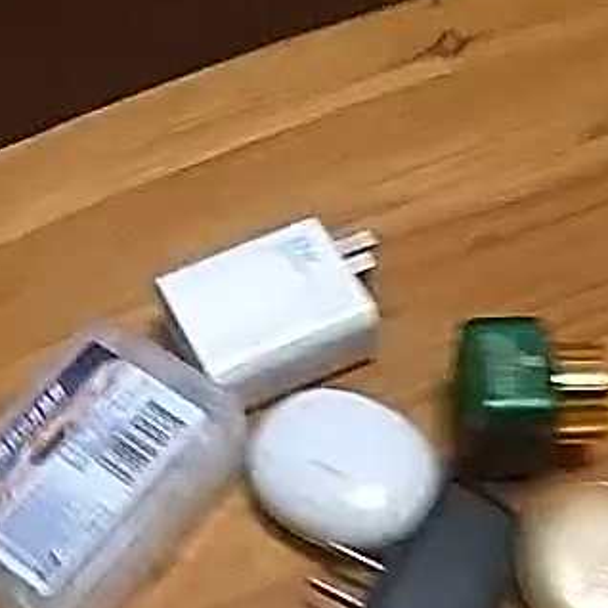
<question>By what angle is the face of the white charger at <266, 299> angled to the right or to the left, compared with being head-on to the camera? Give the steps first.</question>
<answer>Normal (right, down, forward): (-0.01, -0.54, -0.84)
Result: 3° left</answer>
